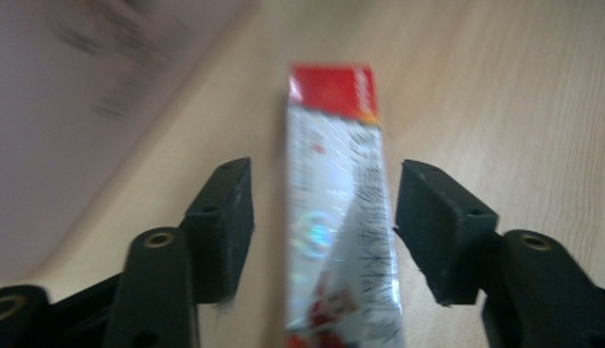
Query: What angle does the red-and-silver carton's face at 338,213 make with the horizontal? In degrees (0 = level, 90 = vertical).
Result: 2 degrees
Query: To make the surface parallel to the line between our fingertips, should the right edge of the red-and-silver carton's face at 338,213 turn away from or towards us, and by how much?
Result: Turn it 1 degree towards us
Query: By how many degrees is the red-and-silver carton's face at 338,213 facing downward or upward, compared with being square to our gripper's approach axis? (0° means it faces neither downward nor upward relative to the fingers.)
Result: 42 degrees up
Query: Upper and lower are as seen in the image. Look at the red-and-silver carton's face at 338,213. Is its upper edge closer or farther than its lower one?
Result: Farther
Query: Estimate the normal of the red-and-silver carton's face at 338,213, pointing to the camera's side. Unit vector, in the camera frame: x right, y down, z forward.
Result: [0.03, -0.42, -0.91]
